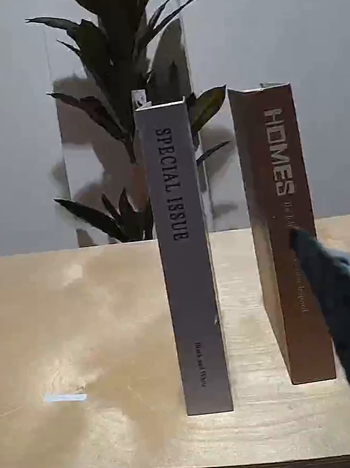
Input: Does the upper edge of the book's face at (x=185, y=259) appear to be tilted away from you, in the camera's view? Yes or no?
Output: No
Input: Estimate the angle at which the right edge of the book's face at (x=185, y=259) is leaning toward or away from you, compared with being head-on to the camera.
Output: 0 deg
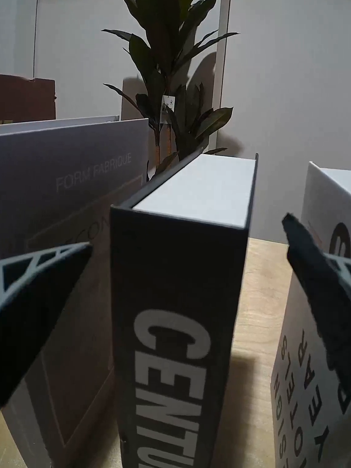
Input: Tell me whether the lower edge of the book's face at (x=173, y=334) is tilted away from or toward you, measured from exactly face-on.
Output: Away from me
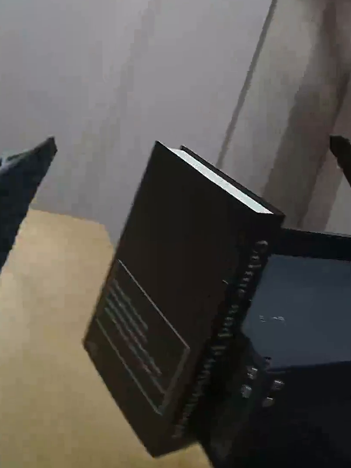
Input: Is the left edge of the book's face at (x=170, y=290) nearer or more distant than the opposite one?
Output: More distant
